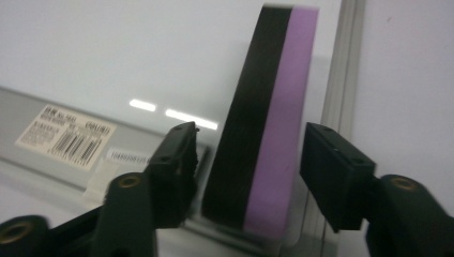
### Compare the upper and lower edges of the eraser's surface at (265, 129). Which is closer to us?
Lower

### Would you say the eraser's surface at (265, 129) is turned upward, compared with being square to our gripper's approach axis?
Yes

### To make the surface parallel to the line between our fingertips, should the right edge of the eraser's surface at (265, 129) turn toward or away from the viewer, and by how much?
Turn it away from the viewer by 7°

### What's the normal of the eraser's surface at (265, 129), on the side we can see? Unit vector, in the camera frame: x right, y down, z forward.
[-0.11, -0.41, -0.91]

